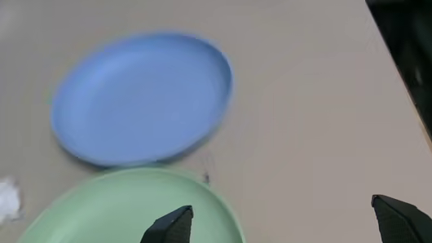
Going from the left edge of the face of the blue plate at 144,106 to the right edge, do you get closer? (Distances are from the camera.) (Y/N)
Y
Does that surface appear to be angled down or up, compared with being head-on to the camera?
Up.
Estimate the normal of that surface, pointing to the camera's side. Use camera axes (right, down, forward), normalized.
x=-0.17, y=-0.62, z=-0.77
